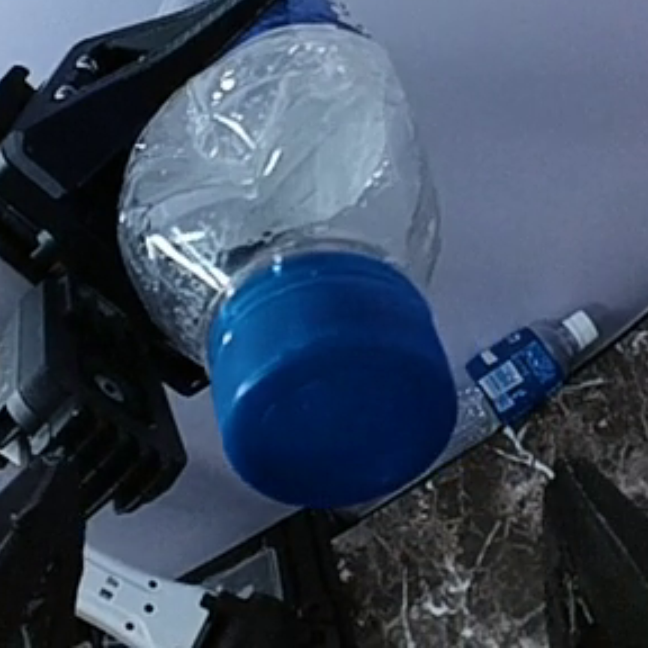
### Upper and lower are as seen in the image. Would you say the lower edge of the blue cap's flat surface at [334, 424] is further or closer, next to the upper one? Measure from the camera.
further

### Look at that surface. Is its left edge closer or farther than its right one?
closer

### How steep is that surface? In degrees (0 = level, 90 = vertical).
88 degrees

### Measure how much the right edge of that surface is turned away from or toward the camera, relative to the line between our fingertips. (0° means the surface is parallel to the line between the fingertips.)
away by 5 degrees

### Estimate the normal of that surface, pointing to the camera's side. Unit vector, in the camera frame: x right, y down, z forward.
[0.10, 0.53, -0.84]

